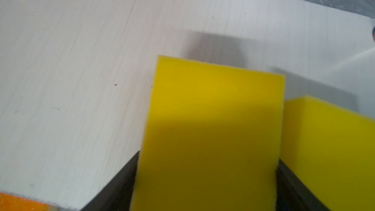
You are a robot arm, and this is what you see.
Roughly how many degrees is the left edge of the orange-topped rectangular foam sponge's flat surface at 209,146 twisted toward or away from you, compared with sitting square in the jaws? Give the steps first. Normal (right, down, forward): x=-0.14, y=0.09, z=-0.99
Line between the fingertips: x=0.99, y=0.01, z=-0.12
Result: Away from me by 1 deg.
